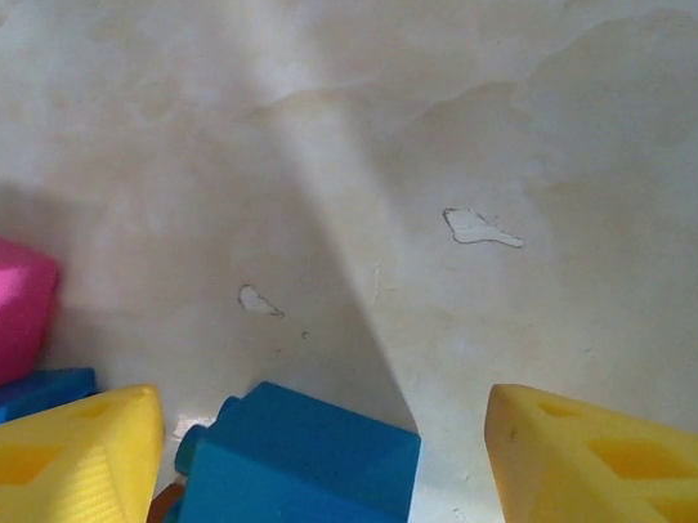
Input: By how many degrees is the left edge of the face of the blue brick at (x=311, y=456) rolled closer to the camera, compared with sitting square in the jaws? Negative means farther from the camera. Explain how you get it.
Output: Normal (right, down, forward): (0.25, -0.96, -0.17)
Line between the fingertips: (1.00, -0.01, 0.06)
Result: 14
